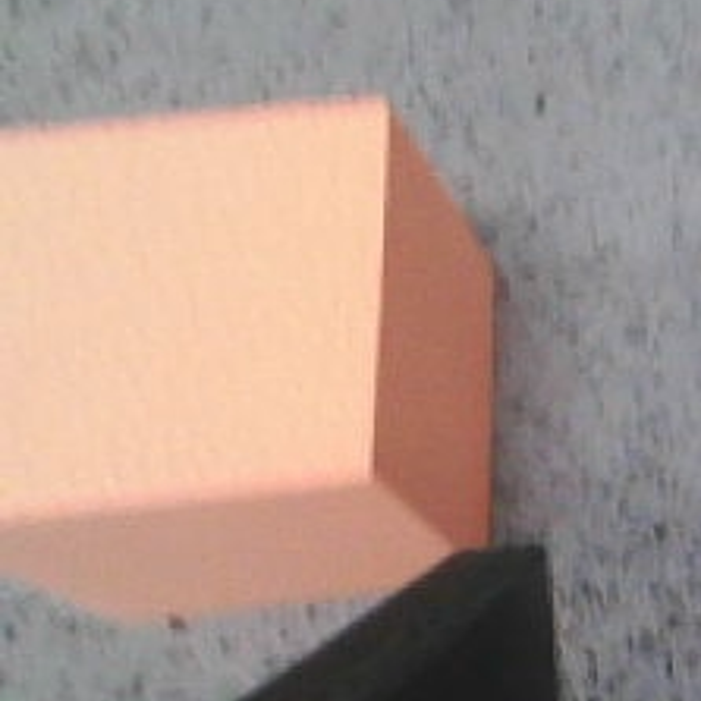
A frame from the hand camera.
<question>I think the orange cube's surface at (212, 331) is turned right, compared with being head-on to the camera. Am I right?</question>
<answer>no</answer>
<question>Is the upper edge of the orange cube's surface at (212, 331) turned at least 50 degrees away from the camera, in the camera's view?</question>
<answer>no</answer>
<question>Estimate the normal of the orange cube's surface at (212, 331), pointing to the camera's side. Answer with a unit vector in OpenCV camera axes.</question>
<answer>(-0.31, -0.40, -0.86)</answer>
